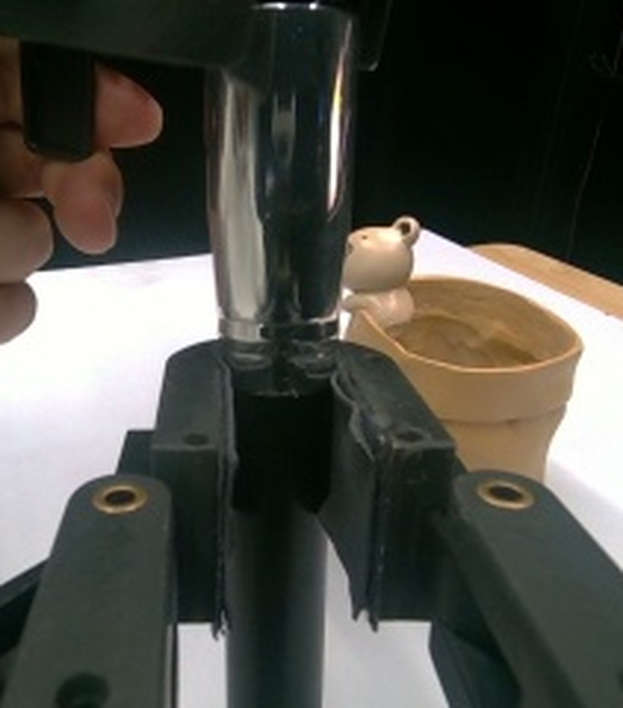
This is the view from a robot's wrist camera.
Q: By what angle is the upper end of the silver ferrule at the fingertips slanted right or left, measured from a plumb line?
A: 1 degree left
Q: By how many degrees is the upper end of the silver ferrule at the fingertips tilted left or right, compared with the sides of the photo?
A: 2 degrees right
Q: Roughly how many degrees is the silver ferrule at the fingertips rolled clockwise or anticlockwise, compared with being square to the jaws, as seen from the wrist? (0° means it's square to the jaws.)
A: 1 degree clockwise
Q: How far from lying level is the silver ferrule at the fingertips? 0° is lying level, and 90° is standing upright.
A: 72 degrees
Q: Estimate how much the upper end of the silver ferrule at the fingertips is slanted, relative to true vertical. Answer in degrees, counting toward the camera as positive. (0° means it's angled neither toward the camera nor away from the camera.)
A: -18
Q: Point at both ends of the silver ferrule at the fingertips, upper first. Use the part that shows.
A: (289, 4) and (275, 375)
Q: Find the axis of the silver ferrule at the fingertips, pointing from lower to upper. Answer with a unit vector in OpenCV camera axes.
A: [0.05, -0.99, -0.16]
